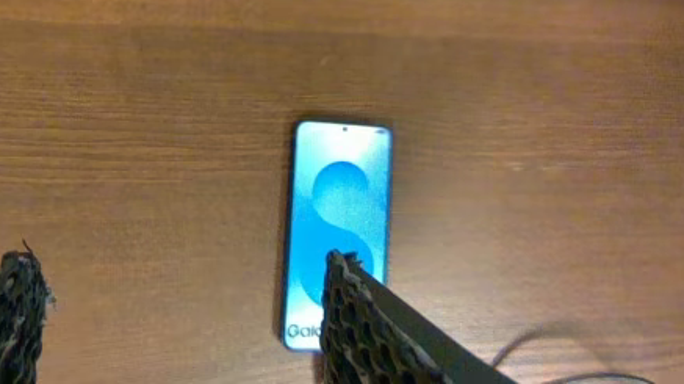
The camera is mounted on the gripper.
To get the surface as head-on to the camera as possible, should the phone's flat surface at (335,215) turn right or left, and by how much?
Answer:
Turn it left by 26°.
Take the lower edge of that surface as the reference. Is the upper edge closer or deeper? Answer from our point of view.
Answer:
Closer.
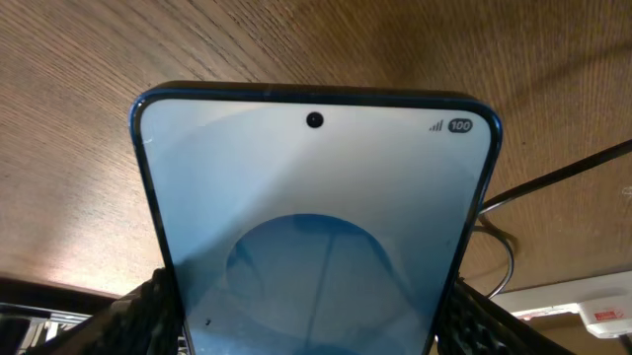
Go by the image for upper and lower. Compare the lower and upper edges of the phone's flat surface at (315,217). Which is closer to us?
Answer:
Upper.
